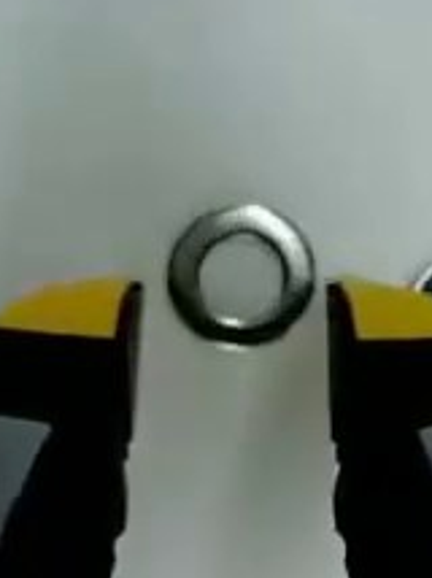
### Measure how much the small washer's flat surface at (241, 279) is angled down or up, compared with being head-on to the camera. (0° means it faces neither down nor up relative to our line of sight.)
5 degrees down.

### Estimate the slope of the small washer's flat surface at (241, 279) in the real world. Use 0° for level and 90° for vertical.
1 degree.

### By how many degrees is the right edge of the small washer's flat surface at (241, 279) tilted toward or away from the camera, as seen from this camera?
3 degrees away.

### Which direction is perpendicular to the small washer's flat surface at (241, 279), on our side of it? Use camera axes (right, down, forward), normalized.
[0.01, 0.10, -0.99]

